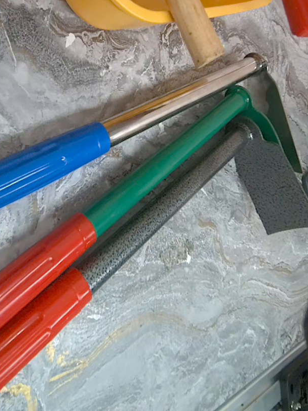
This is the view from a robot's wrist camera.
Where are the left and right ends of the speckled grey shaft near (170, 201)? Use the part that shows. (84, 279) and (251, 127)
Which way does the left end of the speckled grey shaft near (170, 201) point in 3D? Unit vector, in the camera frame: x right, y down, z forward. [-0.68, 0.54, -0.50]
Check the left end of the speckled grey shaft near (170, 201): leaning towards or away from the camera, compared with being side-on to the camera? Towards.
